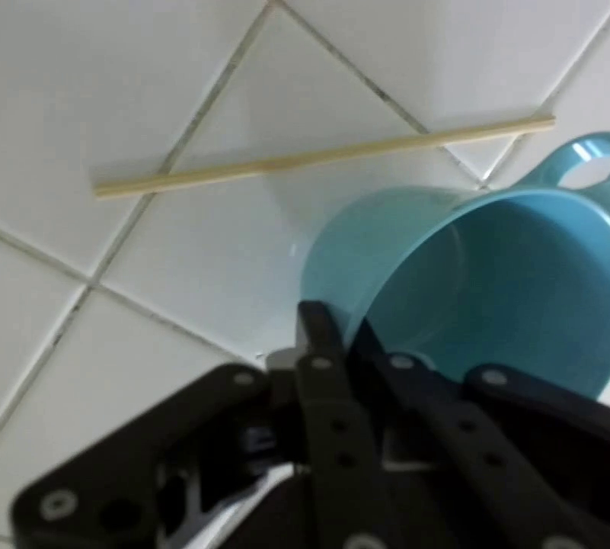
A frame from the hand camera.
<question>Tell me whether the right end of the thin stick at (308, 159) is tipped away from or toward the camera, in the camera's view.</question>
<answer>away</answer>
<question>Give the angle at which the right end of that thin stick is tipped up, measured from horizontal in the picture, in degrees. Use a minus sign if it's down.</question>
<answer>9</answer>
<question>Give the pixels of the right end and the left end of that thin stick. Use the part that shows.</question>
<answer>(554, 120) and (94, 193)</answer>
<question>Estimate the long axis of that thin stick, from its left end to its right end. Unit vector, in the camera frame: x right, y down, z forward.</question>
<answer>x=0.92, y=-0.19, z=0.33</answer>
